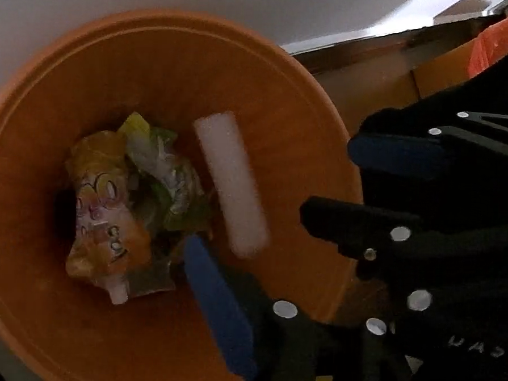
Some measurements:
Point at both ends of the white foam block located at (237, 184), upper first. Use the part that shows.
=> (216, 112) and (254, 257)
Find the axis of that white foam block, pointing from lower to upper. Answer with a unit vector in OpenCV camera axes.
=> [-0.26, -0.96, -0.13]
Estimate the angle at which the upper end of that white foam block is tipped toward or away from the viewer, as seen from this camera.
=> 6 deg toward
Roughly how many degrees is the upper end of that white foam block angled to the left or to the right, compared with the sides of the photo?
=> 15 deg left
